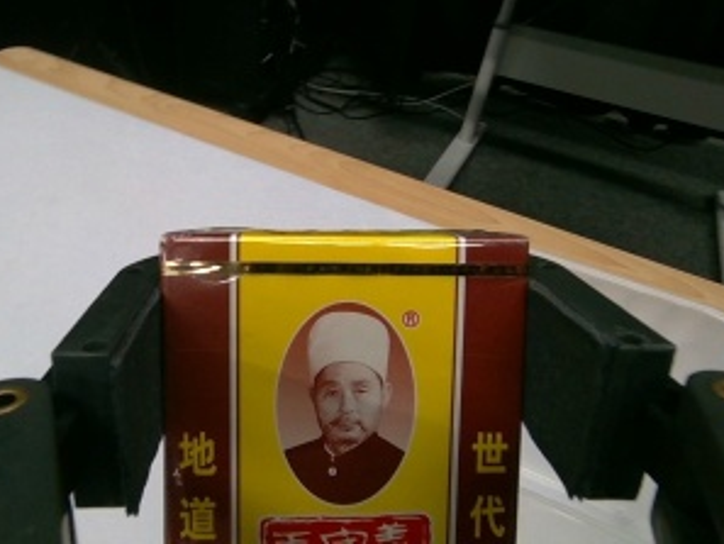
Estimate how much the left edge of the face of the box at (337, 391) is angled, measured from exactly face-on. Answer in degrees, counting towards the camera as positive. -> 6
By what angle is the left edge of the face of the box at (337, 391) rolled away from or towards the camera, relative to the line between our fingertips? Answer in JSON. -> {"direction": "towards", "degrees": 1}
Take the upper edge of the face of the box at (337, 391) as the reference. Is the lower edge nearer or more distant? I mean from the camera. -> More distant
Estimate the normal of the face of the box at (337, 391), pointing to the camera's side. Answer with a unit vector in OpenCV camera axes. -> (0.15, 0.08, -0.99)
